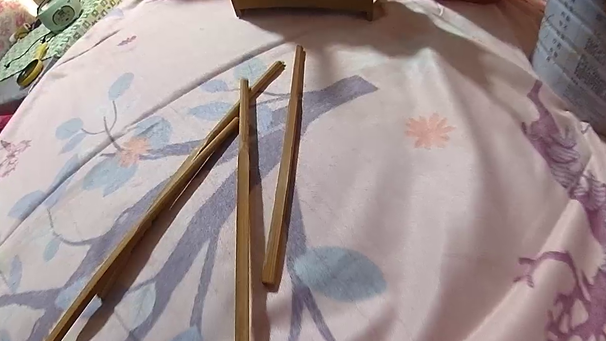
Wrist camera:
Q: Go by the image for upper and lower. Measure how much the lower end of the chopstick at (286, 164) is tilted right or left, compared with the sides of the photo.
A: left by 8°
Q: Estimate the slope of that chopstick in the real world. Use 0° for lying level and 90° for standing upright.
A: 0°
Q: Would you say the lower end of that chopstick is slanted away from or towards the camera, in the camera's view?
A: towards the camera
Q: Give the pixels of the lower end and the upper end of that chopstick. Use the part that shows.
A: (267, 285) and (302, 45)
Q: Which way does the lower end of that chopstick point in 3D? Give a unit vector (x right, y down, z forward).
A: x=-0.10, y=0.80, z=-0.59
